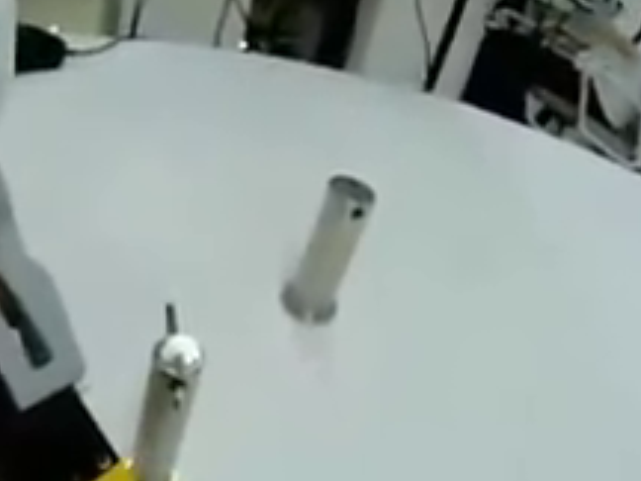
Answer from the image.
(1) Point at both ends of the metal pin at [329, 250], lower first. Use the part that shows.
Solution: [300, 321] and [357, 179]
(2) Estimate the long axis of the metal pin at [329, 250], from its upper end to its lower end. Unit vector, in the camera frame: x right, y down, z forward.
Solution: x=-0.32, y=0.78, z=0.54
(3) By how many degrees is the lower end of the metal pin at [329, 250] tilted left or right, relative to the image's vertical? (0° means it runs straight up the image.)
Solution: 22 degrees left.
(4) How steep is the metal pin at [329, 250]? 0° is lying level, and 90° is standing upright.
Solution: 90 degrees.
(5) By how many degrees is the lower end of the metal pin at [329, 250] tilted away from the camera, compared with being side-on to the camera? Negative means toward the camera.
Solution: 33
